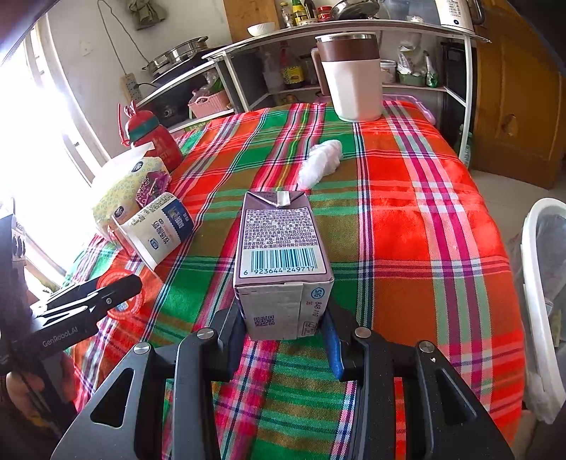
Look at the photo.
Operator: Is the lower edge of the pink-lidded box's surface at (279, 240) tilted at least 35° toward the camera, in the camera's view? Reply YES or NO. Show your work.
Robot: Normal (right, down, forward): (-0.02, -0.77, -0.63)
Result: YES
